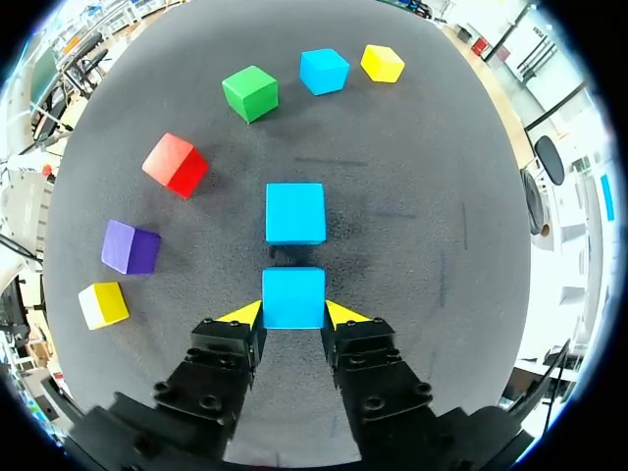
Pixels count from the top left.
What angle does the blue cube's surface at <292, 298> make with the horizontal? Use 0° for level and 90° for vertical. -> 3°.
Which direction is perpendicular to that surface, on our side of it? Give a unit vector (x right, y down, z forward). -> [0.10, -0.07, -0.99]
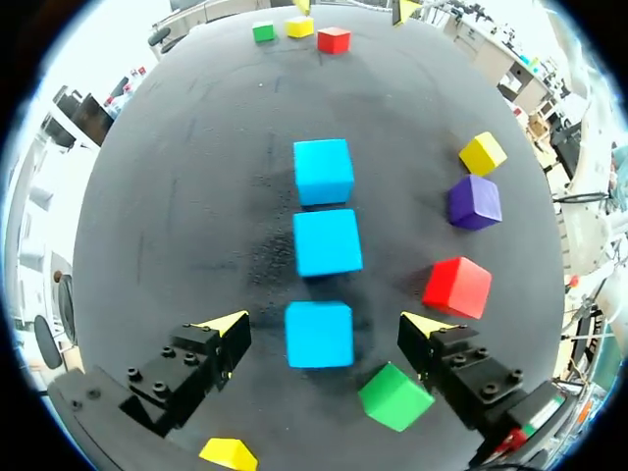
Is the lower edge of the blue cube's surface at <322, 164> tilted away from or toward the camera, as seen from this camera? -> Toward.
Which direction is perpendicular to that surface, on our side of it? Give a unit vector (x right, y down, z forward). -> [0.00, -0.25, -0.97]
